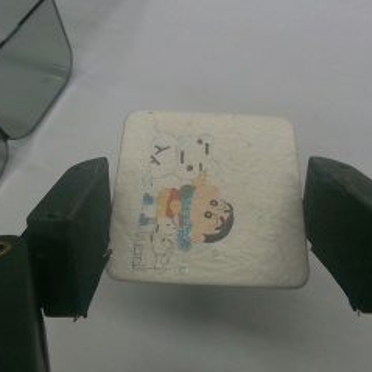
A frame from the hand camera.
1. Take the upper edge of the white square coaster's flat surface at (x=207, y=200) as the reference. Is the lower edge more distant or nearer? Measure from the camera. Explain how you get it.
Normal (right, down, forward): (0.04, -0.37, -0.93)
Result: Nearer.
